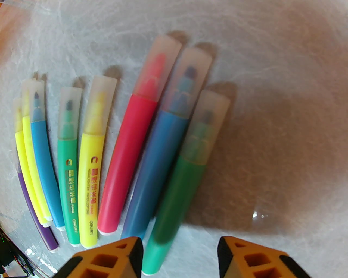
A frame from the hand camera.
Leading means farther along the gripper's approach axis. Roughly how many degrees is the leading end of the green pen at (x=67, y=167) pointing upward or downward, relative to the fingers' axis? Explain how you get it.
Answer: Ends: upper (x=73, y=87); lower (x=75, y=246)
Axis, lower to upper (right, down, forward): (0.15, -0.98, -0.11)
Fingers: (0.01, -0.40, 0.91)
Result: up by 72°
